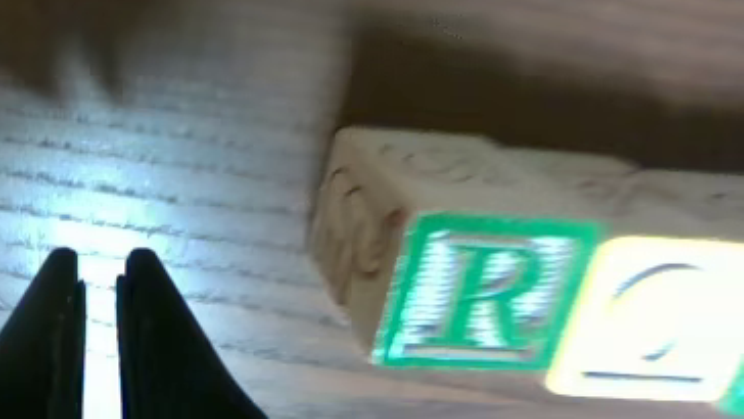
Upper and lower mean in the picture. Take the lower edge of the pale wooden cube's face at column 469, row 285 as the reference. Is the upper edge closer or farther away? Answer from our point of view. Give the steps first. Normal (right, down, forward): x=0.39, y=0.47, z=-0.79
Result: closer
